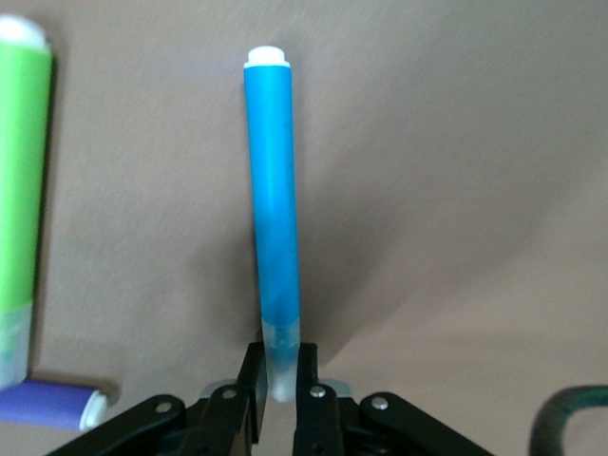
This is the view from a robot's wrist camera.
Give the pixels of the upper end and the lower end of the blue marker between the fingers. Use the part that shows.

(263, 46) and (286, 401)

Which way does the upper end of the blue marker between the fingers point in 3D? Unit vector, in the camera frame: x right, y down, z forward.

x=-0.04, y=-0.95, z=-0.30

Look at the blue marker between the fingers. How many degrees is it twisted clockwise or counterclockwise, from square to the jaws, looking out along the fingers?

2 degrees CCW.

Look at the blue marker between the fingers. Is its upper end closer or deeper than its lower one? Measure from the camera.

Closer.

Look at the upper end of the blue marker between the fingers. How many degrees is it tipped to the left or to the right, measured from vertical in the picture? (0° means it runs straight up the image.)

4 degrees left.

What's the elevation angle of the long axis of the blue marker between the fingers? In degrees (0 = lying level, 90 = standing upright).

2 degrees.

